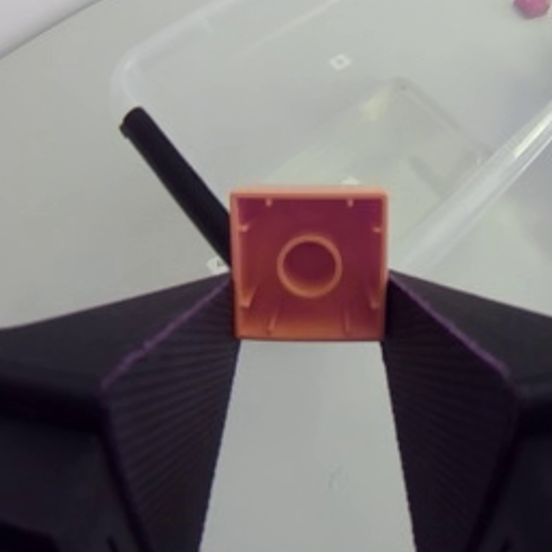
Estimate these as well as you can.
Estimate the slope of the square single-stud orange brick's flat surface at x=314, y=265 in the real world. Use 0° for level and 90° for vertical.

26 deg.

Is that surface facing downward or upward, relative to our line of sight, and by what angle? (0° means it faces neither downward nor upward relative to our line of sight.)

Down by 9 deg.

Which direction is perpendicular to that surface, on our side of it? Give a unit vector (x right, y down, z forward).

[-0.07, 0.17, -0.98]

